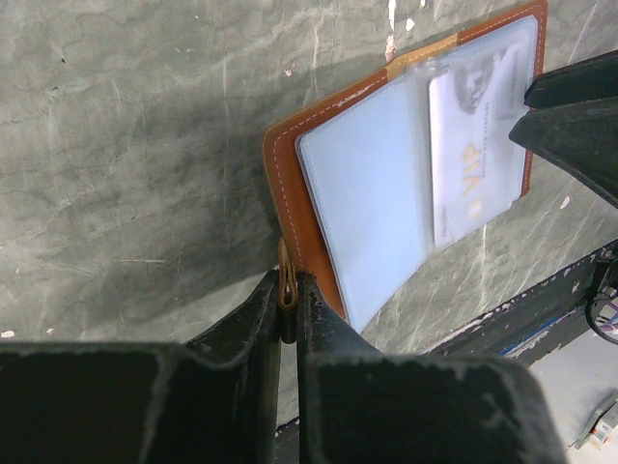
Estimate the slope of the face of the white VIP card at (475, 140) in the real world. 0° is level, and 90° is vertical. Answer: 2°
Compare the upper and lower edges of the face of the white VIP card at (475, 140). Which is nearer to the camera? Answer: The upper edge
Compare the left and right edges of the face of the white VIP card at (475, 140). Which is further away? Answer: The right edge
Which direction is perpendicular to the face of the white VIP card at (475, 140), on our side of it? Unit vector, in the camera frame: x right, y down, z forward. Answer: (0.50, 0.40, -0.77)
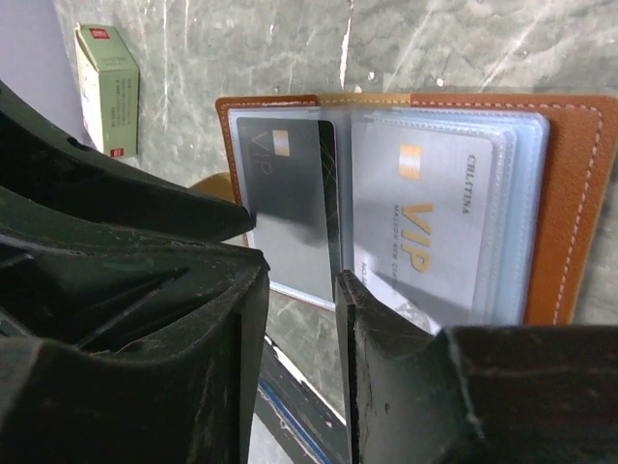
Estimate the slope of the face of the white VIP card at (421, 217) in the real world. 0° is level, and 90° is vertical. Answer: 1°
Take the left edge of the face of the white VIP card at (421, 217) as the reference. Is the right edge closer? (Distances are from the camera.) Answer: Yes
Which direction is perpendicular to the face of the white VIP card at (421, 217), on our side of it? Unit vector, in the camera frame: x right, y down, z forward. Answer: (-0.77, 0.31, -0.56)
